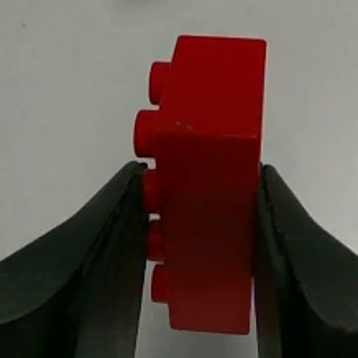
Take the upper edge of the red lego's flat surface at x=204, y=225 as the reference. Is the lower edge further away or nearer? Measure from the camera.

further away

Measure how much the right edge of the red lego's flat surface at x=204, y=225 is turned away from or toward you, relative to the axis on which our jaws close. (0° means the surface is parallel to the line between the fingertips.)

5° toward me

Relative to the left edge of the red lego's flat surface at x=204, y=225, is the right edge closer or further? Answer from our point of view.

closer

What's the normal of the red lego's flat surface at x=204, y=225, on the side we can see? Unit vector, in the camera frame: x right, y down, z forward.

x=-0.16, y=0.71, z=-0.69

